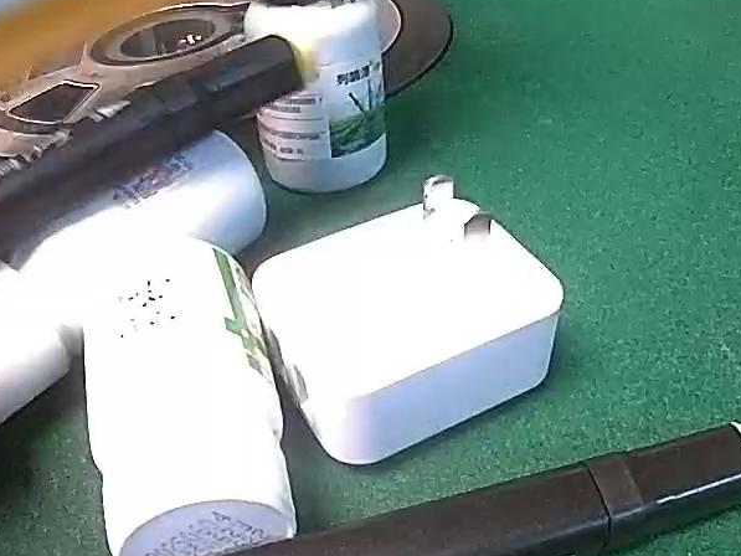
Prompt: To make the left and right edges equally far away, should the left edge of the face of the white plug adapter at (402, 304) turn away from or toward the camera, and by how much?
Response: Turn it away from the camera by 3°

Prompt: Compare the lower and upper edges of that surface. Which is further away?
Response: Upper

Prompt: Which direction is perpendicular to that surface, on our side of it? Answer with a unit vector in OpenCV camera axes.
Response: x=0.00, y=-0.71, z=-0.71

